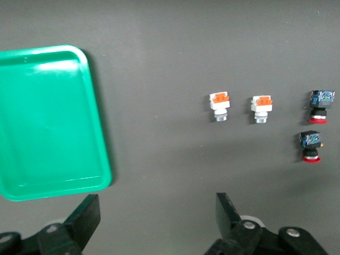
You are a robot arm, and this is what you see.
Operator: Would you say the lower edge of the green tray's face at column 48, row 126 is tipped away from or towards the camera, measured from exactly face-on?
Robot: away
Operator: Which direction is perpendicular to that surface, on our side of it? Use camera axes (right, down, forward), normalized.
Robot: x=0.04, y=0.24, z=-0.97
